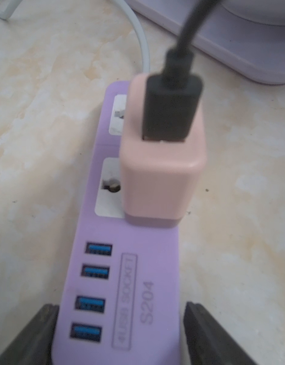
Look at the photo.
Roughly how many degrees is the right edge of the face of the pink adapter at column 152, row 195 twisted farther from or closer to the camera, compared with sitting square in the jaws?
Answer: Closer by 9°.
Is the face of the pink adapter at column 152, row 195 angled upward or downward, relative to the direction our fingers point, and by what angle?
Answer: Down by 24°.
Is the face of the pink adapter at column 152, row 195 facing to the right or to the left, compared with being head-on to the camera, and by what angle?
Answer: Left by 2°.
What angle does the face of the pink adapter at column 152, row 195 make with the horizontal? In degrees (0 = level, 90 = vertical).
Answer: 78°.
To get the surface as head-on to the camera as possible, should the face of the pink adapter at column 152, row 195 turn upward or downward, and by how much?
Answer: Turn it up by 52°.
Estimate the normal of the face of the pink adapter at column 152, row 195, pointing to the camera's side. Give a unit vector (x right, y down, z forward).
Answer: x=-0.05, y=0.75, z=-0.66
